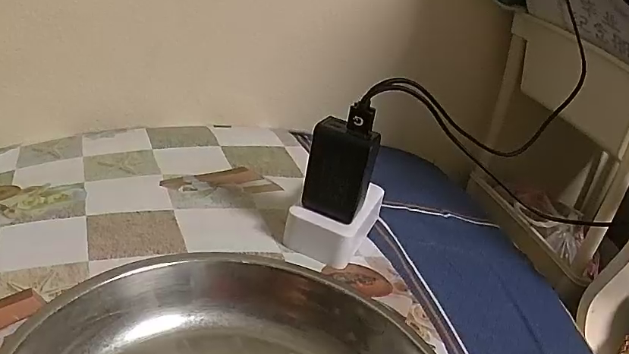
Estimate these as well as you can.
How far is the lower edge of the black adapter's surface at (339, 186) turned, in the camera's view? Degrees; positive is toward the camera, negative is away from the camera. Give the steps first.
Normal (right, down, forward): [-0.26, 0.33, -0.91]
Result: -21
